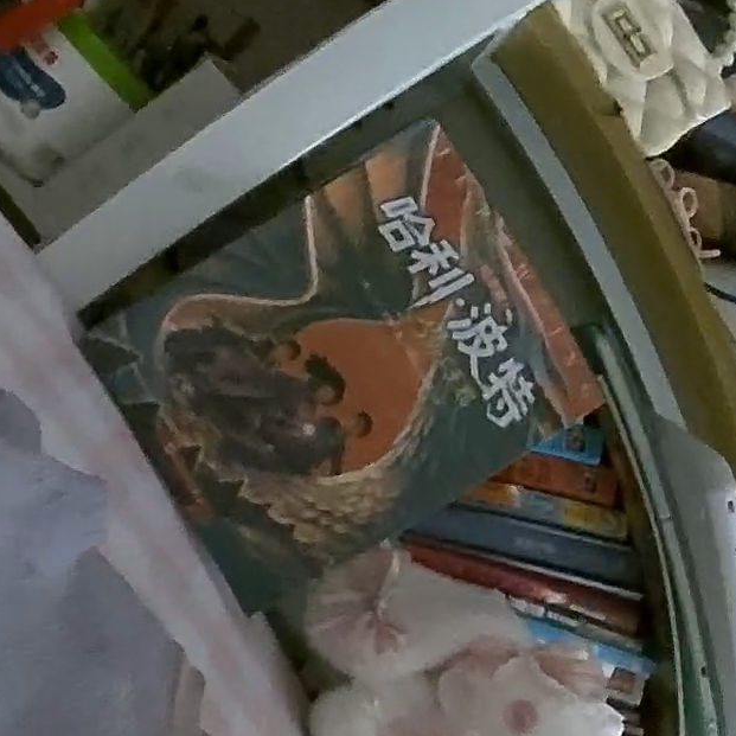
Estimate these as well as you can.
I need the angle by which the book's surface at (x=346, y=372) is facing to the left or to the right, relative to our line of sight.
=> to the right by 7 degrees
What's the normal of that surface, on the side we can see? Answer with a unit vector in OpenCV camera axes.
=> [0.15, -0.11, -0.98]
